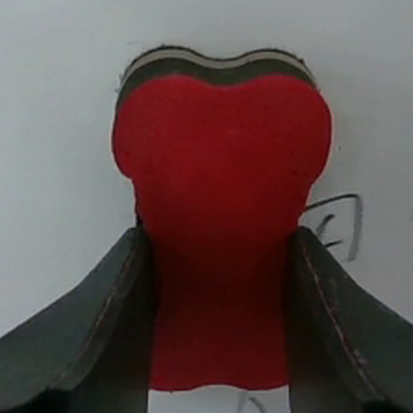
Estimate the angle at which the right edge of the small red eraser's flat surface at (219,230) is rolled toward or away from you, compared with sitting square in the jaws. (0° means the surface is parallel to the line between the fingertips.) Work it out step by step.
Normal (right, down, forward): [0.08, 0.54, -0.84]
Line between the fingertips: [1.00, 0.00, -0.03]
Result: Away from me by 6°.
